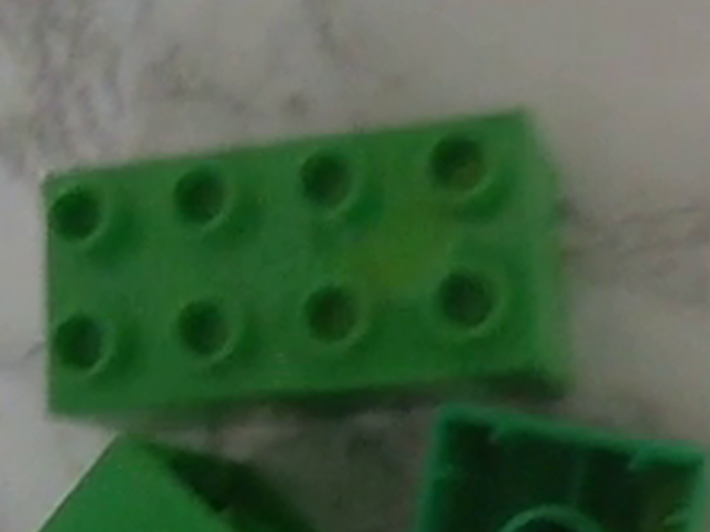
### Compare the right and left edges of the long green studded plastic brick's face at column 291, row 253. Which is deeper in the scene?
the left edge

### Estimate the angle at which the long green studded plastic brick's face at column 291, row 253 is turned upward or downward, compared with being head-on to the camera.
upward by 15°

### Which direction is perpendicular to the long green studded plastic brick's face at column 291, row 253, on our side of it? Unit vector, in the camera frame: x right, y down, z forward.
(-0.33, -0.24, -0.92)

